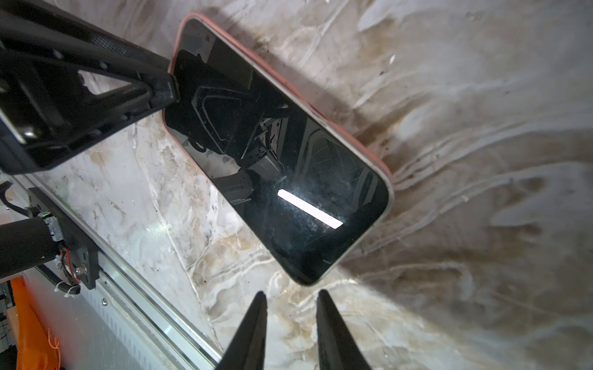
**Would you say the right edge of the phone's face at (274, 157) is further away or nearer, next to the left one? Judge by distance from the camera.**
nearer

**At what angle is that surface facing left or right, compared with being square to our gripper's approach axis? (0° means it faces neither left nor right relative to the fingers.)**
left by 30 degrees

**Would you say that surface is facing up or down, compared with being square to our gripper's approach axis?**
up

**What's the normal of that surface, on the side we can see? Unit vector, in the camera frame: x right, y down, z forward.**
[-0.47, 0.19, -0.86]

